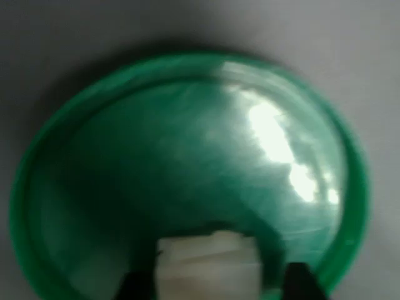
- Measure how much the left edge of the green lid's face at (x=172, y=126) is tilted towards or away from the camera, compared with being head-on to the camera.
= towards the camera by 1 deg
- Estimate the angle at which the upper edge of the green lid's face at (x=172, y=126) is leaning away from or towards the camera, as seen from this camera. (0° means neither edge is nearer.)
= towards the camera by 20 deg
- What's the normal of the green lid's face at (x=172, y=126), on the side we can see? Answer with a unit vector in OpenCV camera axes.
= [0.09, 0.40, -0.91]
